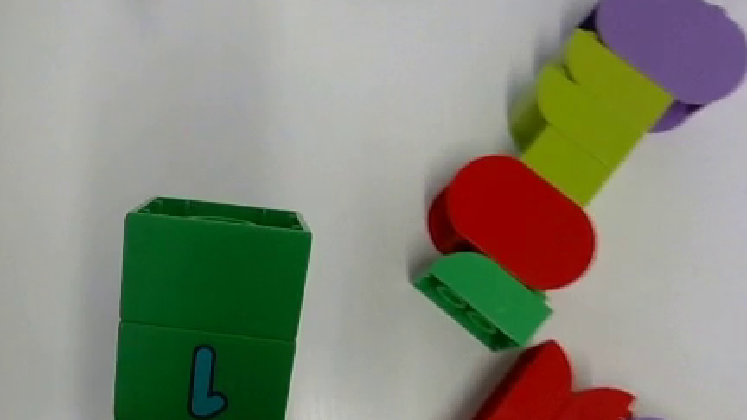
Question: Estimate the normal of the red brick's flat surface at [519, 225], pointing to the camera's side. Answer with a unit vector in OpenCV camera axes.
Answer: x=0.16, y=-0.28, z=-0.95

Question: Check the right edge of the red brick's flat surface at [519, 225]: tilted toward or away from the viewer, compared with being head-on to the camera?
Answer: away from the viewer

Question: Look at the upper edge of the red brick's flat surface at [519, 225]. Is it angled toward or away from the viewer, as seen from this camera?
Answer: away from the viewer

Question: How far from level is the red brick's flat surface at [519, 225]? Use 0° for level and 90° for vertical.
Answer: 1 degree

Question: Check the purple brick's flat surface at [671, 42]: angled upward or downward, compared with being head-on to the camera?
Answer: upward

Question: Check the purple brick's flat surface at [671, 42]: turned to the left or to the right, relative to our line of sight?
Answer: to the right

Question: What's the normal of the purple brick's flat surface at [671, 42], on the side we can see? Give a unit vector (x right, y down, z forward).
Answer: x=0.17, y=-0.27, z=-0.95

